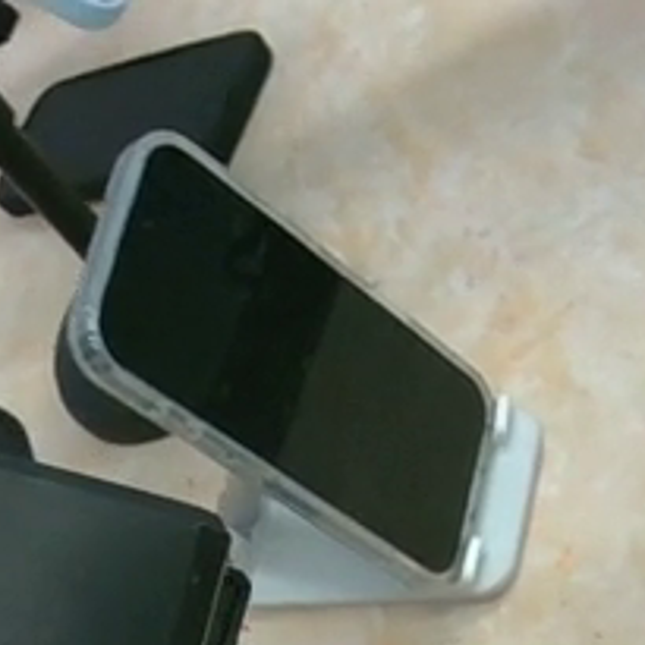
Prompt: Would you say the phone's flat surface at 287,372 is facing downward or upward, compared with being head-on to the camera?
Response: Up

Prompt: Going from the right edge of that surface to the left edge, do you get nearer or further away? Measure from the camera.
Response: Nearer

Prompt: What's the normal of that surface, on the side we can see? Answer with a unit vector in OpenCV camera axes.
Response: (0.69, -0.28, -0.66)

